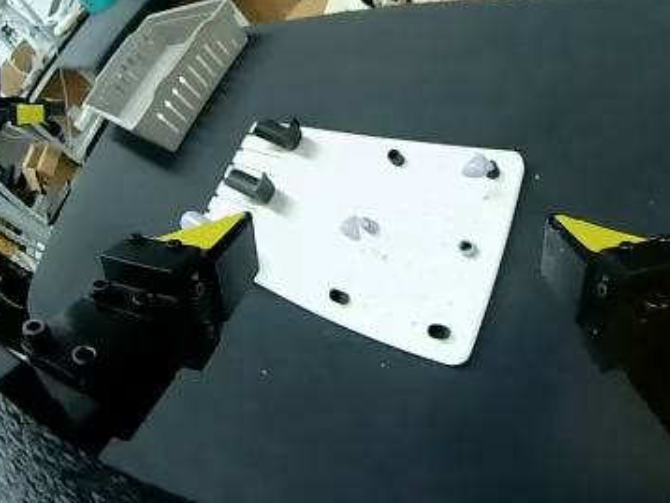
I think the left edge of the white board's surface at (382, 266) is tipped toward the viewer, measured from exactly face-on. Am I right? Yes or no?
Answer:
no
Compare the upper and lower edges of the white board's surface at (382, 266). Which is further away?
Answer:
upper
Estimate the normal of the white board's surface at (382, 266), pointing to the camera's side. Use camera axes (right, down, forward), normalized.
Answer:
[-0.52, -0.29, -0.80]
